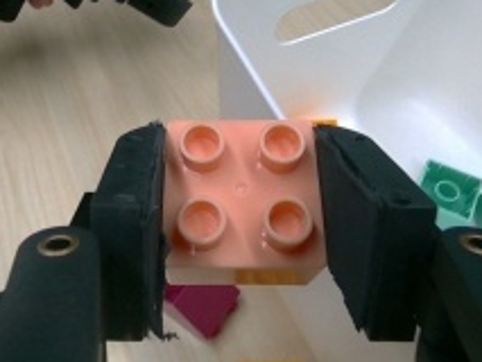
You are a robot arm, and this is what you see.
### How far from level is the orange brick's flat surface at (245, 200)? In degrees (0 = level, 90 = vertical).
12 degrees

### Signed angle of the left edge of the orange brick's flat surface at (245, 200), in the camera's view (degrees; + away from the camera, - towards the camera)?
-4

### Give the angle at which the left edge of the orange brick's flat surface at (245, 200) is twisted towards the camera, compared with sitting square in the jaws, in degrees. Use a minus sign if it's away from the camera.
-2

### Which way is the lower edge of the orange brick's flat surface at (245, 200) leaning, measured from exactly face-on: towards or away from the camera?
towards

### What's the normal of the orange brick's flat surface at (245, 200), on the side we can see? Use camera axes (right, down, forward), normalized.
(0.06, -0.34, -0.94)

